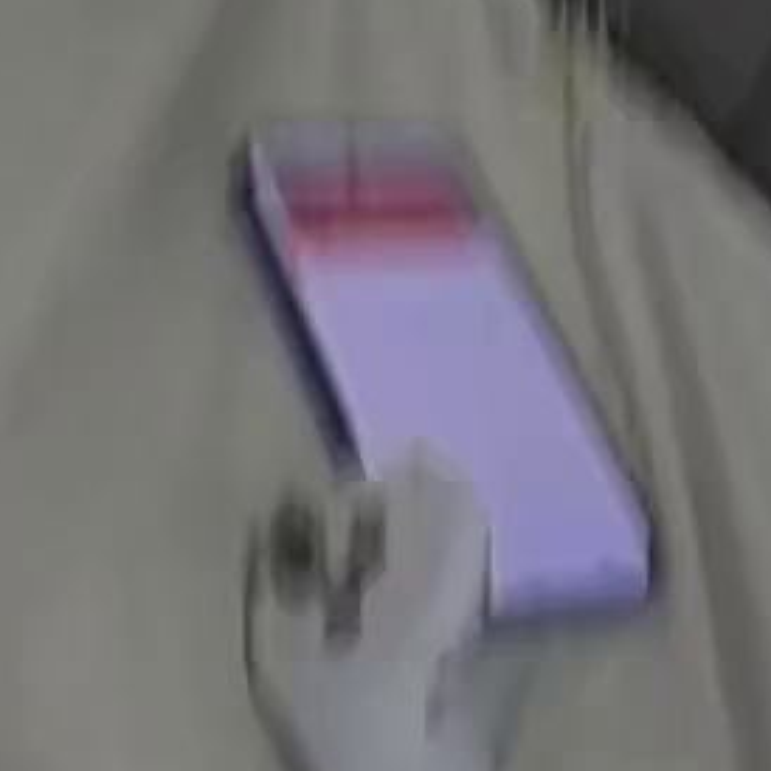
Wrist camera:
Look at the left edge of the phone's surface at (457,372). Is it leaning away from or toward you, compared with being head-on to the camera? Toward.
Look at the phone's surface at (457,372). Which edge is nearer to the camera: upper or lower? Lower.
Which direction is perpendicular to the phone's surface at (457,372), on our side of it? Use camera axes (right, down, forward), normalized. x=0.35, y=-0.65, z=-0.68
